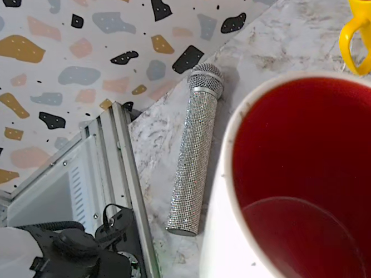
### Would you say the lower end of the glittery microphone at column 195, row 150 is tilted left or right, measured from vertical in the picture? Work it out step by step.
Ends: lower column 181, row 235; upper column 209, row 63
Result: Left

